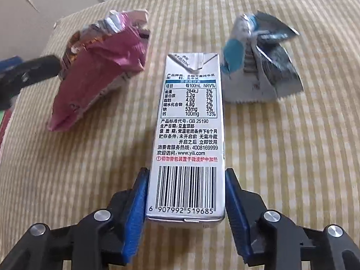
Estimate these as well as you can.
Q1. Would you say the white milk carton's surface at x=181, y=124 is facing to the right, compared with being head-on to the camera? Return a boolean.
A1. false

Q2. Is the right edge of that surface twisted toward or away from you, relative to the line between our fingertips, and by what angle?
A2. 6 deg toward

